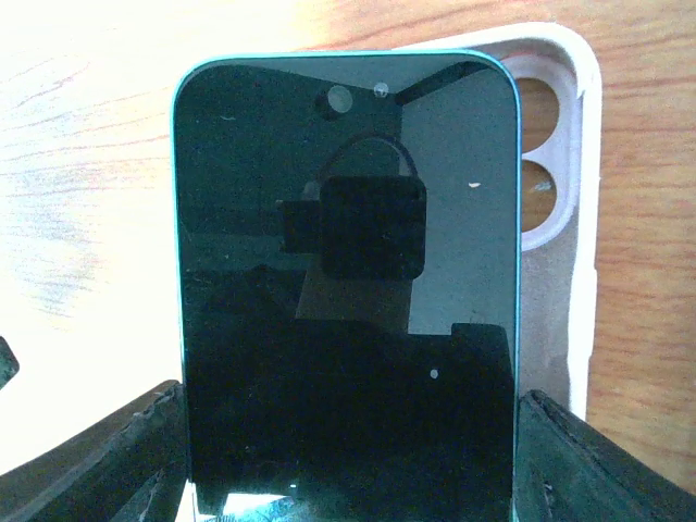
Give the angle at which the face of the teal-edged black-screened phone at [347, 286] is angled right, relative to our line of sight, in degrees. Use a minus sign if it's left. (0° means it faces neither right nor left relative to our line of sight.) -2
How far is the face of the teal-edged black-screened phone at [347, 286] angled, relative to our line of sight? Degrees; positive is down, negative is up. 8
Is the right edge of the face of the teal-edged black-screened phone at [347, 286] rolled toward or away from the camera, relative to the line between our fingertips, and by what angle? 1 degree toward the camera
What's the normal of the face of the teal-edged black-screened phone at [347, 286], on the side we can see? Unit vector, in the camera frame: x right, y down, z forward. x=-0.03, y=0.07, z=-1.00
